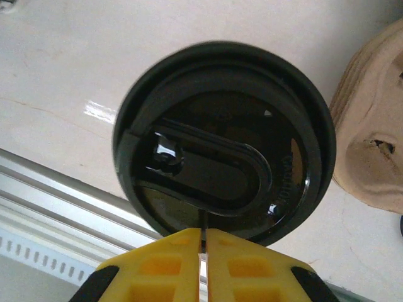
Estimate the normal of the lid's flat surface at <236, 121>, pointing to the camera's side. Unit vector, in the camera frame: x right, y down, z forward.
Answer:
[-0.02, 0.27, -0.96]
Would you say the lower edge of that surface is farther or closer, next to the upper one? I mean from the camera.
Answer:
Farther.
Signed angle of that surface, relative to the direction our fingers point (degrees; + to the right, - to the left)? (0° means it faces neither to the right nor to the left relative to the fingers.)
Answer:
-1
